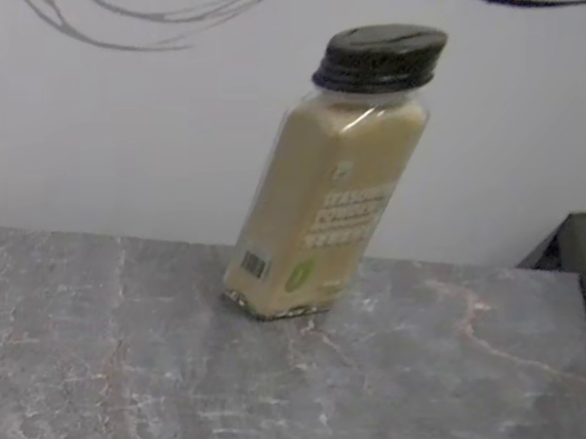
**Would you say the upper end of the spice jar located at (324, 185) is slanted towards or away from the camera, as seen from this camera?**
towards

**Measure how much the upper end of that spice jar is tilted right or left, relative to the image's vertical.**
right by 21°

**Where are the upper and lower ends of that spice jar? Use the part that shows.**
(388, 24) and (271, 321)

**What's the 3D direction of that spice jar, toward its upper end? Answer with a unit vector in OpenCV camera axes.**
x=0.20, y=-0.92, z=-0.33

